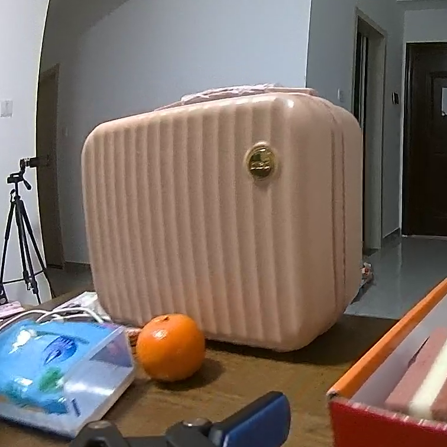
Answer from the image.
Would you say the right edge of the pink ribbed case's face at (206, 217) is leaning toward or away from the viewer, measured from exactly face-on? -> Toward
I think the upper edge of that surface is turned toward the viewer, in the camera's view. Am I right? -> Yes
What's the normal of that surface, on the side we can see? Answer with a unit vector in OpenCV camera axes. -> x=-0.56, y=0.16, z=-0.81
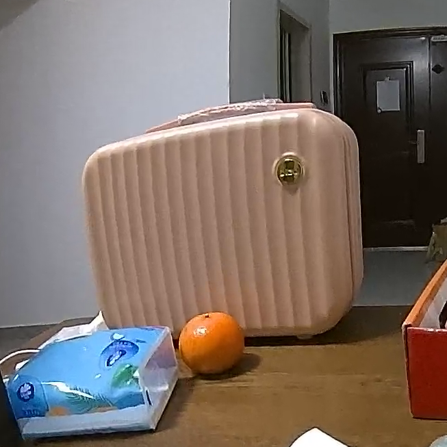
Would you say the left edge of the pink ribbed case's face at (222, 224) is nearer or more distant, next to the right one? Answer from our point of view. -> More distant
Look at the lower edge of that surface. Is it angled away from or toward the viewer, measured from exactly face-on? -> Away
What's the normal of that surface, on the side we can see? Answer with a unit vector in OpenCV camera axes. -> x=-0.39, y=0.14, z=-0.91
